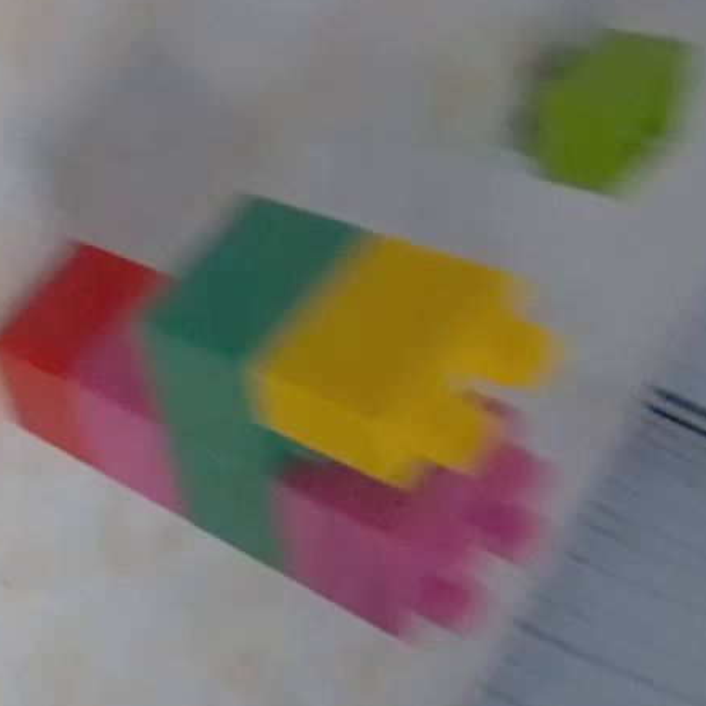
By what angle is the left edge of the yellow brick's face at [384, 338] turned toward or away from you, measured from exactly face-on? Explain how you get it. Normal (right, down, forward): [-0.09, -0.69, -0.71]
Result: Away by 7°
